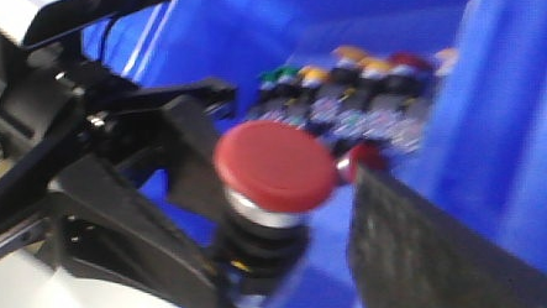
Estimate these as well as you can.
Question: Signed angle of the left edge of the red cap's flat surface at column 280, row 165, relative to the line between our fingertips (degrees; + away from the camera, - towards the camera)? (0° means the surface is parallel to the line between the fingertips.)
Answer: -5

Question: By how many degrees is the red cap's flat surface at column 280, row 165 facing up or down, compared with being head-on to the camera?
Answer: up by 44°

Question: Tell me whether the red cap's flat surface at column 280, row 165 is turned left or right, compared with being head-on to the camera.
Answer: right

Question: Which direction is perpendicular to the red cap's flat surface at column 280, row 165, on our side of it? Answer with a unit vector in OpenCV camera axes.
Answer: [0.19, -0.69, -0.70]

